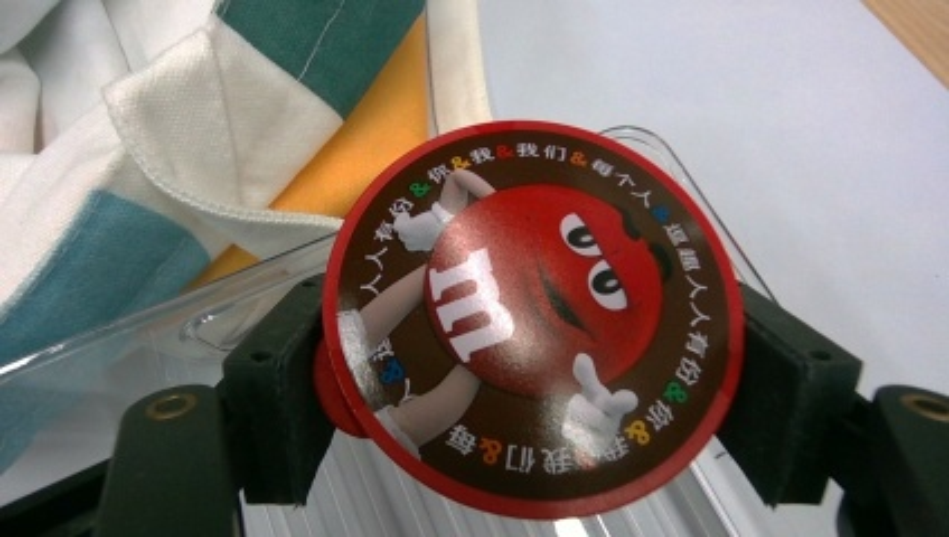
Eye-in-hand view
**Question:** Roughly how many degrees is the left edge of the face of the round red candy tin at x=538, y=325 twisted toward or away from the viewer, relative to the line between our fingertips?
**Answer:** toward by 1 deg

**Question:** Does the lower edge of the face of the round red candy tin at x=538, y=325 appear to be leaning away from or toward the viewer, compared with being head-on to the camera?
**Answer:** toward

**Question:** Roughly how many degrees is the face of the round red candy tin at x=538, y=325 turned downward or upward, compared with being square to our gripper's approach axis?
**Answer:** up by 36 deg

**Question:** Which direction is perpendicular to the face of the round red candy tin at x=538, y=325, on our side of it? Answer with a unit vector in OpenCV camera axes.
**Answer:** [0.03, -0.31, -0.95]

